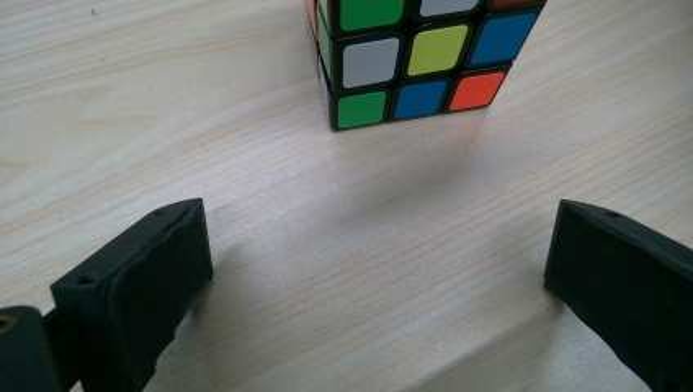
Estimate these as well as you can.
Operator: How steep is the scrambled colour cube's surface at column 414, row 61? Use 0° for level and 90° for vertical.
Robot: 86 degrees
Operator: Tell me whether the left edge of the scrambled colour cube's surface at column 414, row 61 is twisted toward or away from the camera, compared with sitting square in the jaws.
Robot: Toward
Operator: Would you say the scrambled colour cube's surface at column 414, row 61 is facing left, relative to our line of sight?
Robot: No
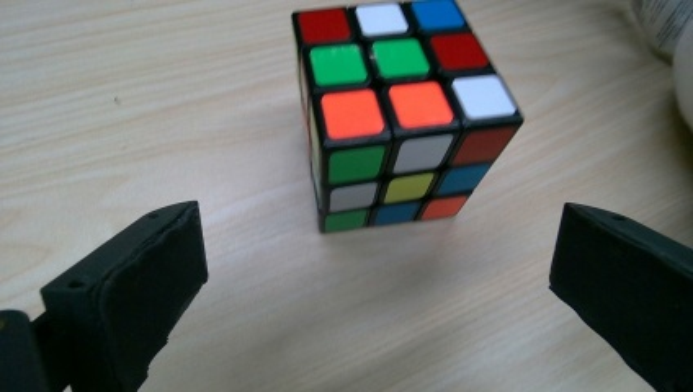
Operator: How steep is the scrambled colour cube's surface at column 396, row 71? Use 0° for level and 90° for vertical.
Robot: 2 degrees
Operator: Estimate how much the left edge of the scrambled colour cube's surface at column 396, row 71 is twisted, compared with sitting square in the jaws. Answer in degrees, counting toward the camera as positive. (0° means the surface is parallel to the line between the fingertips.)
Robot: 1
